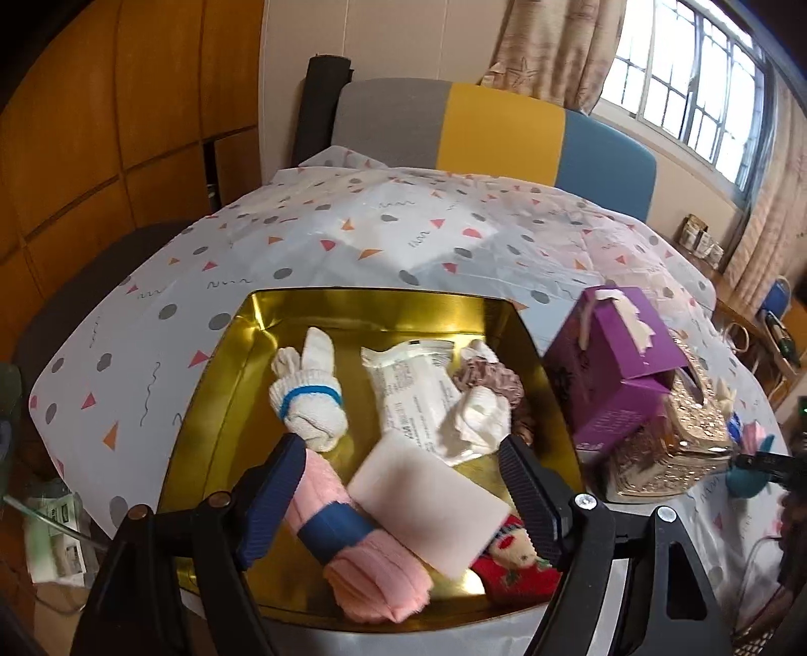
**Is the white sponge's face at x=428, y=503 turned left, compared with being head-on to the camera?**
yes

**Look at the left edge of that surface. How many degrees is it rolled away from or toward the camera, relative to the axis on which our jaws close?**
16° away

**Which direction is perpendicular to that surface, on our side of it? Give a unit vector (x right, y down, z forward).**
(-0.26, -0.53, -0.81)

